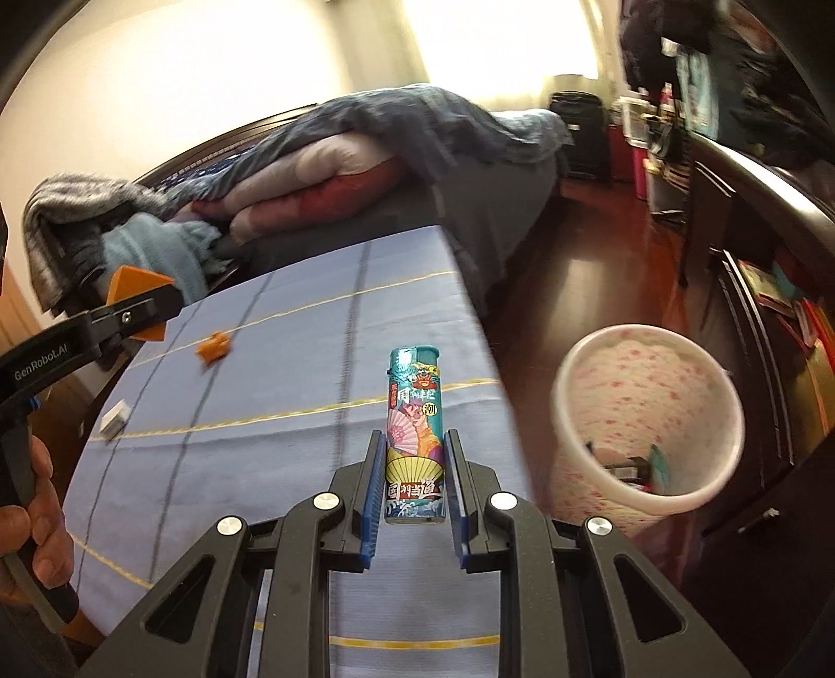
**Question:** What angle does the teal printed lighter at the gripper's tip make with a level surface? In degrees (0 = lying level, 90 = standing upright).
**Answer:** 6 degrees

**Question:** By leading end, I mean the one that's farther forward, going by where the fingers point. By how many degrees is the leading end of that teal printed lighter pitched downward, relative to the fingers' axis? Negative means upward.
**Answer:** -35

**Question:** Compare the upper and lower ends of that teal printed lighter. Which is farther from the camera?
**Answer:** the upper end

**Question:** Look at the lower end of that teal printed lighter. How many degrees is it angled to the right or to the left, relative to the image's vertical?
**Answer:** 1 degree to the right

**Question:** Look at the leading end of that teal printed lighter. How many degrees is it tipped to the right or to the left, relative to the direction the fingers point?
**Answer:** 1 degree to the left

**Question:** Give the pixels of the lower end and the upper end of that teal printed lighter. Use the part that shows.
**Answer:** (x=415, y=524) and (x=413, y=345)

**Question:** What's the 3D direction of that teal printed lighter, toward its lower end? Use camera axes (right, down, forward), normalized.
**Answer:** x=0.02, y=0.72, z=-0.69

